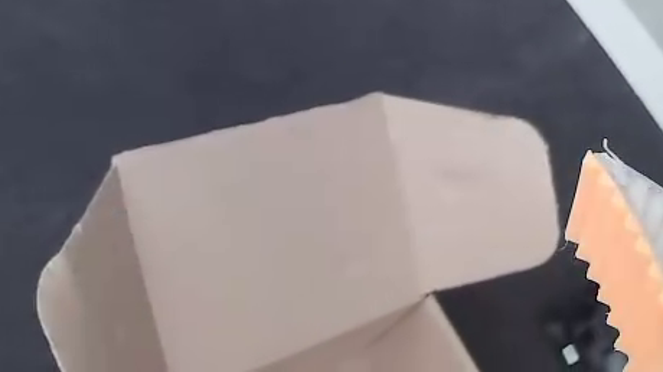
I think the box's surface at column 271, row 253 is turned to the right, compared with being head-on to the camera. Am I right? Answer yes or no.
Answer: yes
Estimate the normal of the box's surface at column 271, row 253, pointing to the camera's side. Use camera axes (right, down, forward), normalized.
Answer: x=0.58, y=-0.02, z=-0.82
